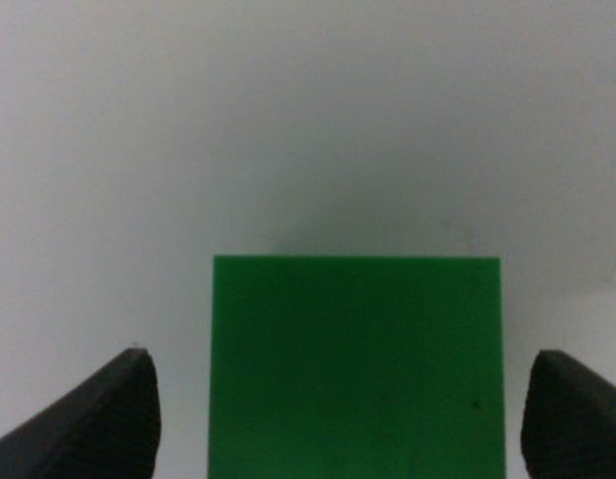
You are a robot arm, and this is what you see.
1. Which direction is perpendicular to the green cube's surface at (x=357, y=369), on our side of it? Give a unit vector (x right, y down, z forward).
[-0.01, -0.09, -1.00]
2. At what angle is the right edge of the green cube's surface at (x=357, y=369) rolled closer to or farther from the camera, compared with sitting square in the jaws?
0°.
